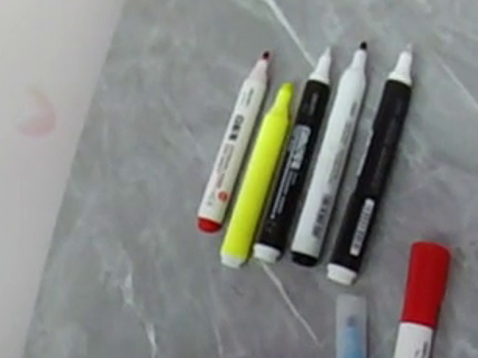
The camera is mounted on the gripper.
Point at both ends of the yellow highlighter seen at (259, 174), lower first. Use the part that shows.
(229, 266) and (288, 83)
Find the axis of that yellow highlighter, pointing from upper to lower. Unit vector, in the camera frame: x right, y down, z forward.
[-0.30, 0.94, -0.19]
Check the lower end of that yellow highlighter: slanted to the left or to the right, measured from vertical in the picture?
Left
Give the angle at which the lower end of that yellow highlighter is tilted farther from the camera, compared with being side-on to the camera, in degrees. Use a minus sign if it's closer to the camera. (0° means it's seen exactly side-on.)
-12
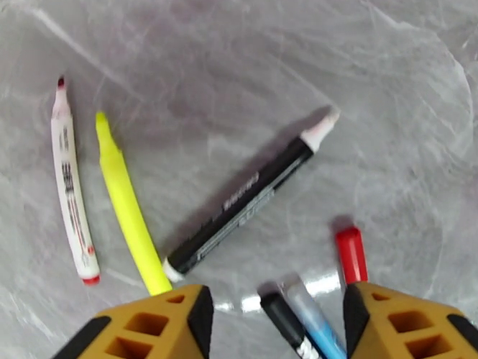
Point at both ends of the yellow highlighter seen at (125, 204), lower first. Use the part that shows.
(162, 293) and (99, 112)
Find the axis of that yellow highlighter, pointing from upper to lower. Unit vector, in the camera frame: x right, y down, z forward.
[0.29, 0.95, 0.14]
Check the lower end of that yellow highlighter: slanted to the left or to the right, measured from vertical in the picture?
Right
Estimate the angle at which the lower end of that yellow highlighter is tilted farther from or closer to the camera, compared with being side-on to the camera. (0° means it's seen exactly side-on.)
7° farther
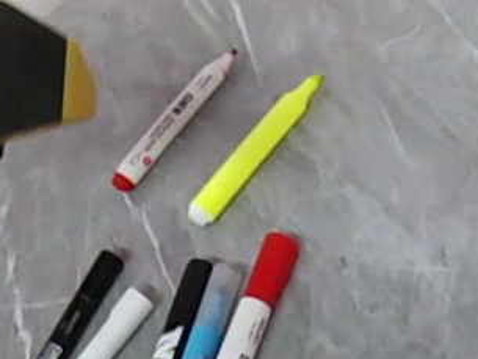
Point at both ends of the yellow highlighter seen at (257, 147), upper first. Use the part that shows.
(320, 75) and (194, 223)
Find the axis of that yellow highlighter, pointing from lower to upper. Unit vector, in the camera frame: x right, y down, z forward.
[0.59, -0.74, 0.32]
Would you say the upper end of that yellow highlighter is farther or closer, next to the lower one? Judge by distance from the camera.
Farther
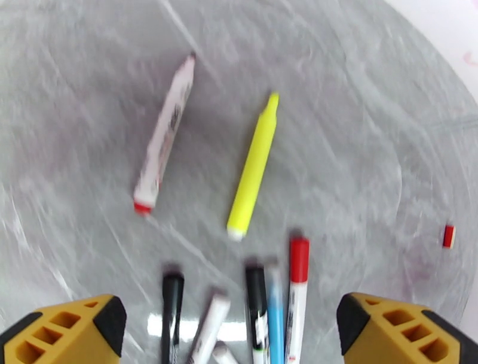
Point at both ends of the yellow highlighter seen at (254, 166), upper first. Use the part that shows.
(274, 92) and (233, 239)
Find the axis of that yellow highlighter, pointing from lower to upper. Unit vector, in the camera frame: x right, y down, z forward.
[0.28, -0.95, 0.16]
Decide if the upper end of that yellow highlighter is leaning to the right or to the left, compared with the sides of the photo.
Right
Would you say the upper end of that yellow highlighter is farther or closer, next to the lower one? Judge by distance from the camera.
Farther
